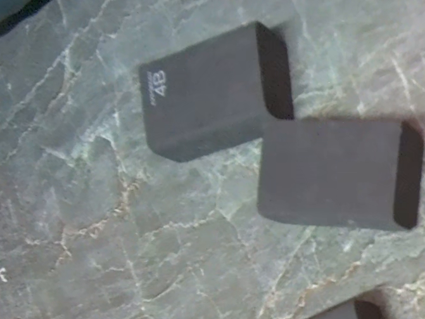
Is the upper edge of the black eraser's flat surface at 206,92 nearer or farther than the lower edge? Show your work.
Normal (right, down, forward): [-0.78, -0.25, -0.57]
Result: farther

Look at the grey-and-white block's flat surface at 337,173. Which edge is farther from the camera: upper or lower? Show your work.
Normal (right, down, forward): [-0.78, -0.27, -0.56]
Result: the upper edge

